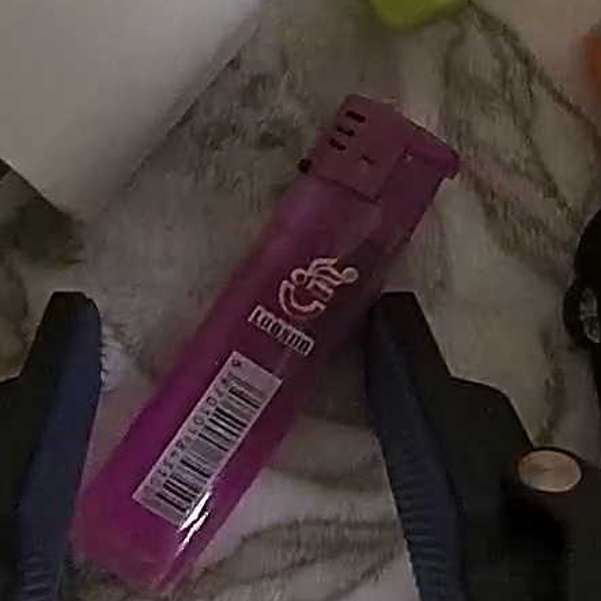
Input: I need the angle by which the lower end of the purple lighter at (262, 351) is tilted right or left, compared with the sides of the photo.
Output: left by 33°
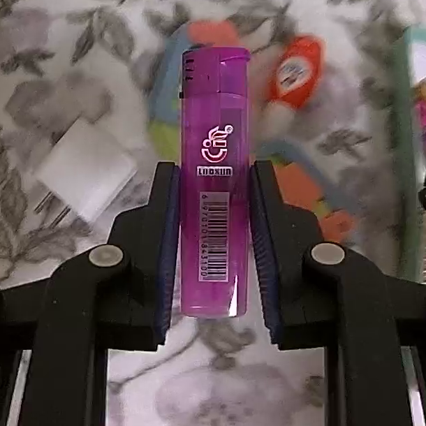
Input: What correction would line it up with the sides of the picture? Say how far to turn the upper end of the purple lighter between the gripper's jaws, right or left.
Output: 0°
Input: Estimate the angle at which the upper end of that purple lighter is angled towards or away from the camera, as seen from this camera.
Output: towards by 2°
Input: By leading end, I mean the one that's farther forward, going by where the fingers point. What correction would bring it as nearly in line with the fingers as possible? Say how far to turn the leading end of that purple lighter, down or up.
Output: turn it down by 60°
